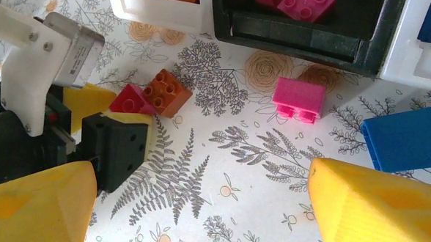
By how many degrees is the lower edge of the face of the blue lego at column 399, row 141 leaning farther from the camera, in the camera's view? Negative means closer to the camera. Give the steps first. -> Normal (right, down, forward): (-0.37, -0.13, -0.92)
Result: -5
